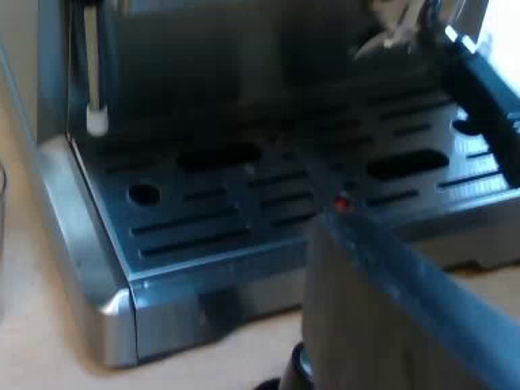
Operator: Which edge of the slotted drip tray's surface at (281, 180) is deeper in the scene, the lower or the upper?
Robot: the upper edge
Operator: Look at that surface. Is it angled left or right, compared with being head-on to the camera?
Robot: right
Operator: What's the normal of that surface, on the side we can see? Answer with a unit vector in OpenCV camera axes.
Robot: x=0.19, y=-0.66, z=-0.72
